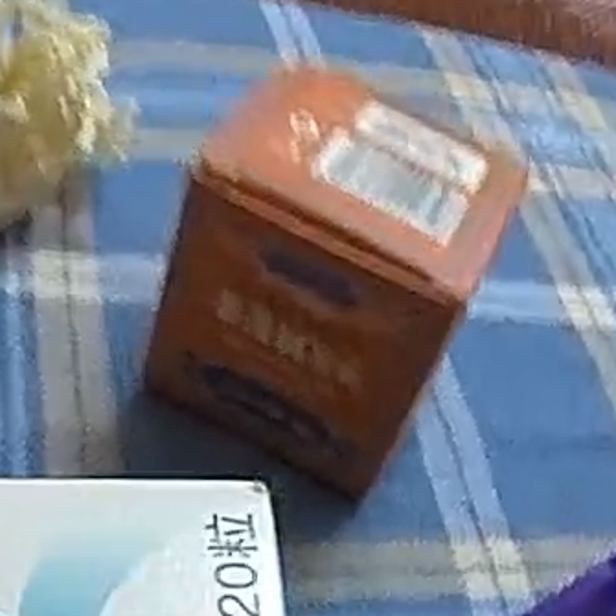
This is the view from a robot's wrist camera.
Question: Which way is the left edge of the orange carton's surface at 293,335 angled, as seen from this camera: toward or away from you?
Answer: Away from me.

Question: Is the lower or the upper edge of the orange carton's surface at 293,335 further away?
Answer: The lower edge.

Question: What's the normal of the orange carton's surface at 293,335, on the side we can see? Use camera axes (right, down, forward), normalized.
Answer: (-0.37, 0.55, -0.75)

